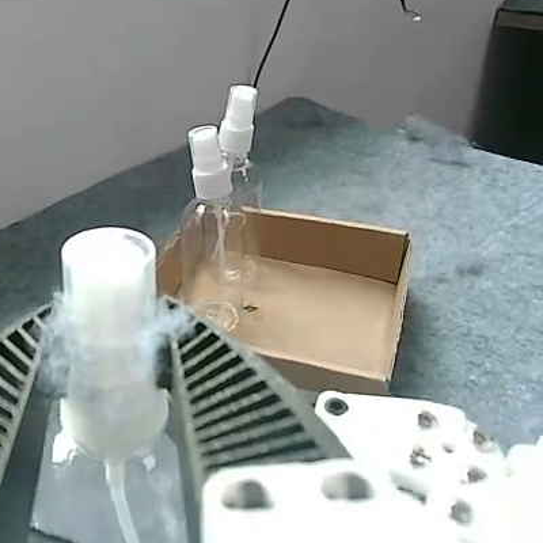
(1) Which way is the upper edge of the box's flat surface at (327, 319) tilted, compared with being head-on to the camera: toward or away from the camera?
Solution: away
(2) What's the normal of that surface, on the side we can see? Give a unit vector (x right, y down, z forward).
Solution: [0.03, -0.80, -0.61]
